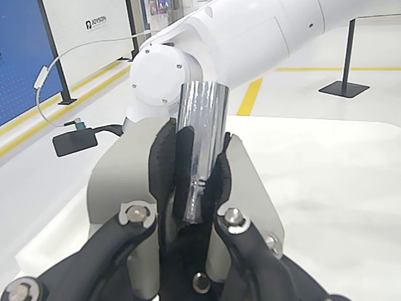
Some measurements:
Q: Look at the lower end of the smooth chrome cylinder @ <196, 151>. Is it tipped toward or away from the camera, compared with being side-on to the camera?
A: Toward.
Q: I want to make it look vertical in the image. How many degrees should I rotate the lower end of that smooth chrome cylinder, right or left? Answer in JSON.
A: {"turn": "right", "degrees": 7}
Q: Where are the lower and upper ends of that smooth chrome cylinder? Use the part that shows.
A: <188, 222> and <204, 81>
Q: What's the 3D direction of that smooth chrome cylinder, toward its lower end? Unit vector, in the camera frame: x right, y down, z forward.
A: [-0.11, 0.97, -0.19]
